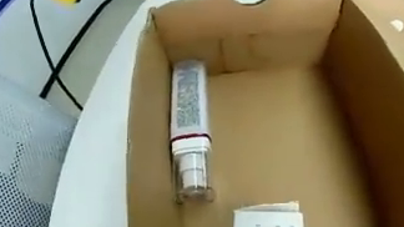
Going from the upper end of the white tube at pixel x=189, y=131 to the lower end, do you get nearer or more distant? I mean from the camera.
Nearer
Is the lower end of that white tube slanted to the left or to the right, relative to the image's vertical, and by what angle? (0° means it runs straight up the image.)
3° right
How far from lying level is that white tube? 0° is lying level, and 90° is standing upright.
6°
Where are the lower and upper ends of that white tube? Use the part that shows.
x=194, y=201 and x=187, y=60
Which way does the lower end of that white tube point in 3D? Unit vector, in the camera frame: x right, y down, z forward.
[0.06, 0.85, -0.52]
